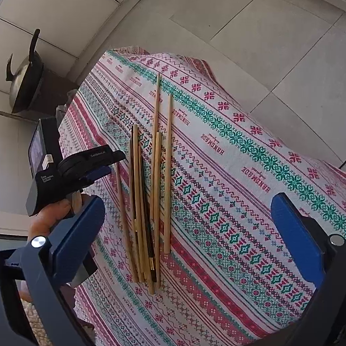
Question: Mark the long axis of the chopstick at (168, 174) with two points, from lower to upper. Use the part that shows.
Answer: (167, 253) and (171, 93)

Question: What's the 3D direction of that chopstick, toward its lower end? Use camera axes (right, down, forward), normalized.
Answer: x=-0.02, y=0.99, z=-0.12

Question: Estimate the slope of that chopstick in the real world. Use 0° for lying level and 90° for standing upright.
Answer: 1 deg

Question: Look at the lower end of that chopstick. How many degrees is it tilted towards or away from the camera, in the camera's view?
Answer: towards by 8 deg

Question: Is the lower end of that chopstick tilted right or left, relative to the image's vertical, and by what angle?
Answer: left by 1 deg

